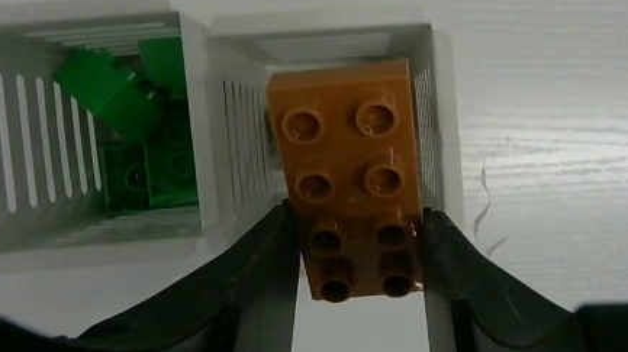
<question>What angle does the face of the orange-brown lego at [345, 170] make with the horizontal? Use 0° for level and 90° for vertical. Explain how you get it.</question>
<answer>Normal (right, down, forward): x=-0.09, y=0.48, z=-0.87
Up: x=-0.09, y=0.10, z=-0.99
Result: 23 degrees</answer>
